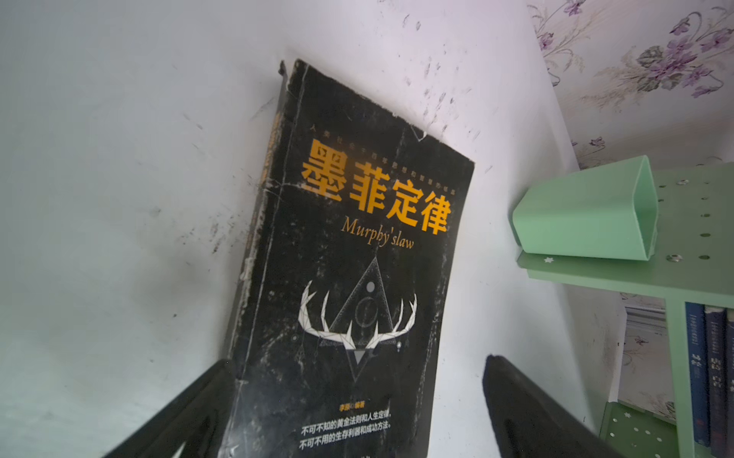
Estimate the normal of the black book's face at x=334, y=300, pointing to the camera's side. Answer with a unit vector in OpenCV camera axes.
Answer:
x=0.58, y=-0.01, z=-0.81
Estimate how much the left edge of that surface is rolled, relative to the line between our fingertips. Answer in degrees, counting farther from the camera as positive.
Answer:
-34
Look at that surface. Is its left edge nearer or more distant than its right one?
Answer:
nearer
